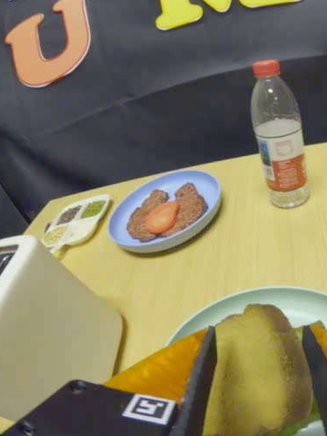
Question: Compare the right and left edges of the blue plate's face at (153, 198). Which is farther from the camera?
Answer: Left.

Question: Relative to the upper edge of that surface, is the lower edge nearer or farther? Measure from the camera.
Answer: Nearer.

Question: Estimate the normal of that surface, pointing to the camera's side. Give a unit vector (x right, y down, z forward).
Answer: x=-0.42, y=-0.72, z=-0.55

